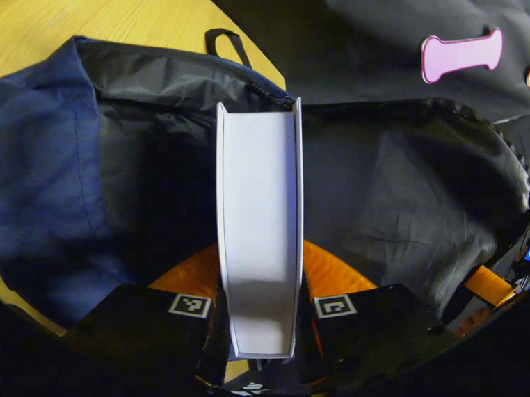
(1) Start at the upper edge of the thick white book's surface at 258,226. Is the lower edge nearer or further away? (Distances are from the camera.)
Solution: further away
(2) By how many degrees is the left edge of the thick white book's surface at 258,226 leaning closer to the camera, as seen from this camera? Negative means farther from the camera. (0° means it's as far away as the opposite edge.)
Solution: -3
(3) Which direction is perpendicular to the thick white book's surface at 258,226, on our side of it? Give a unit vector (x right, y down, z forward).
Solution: [-0.02, 0.10, -1.00]
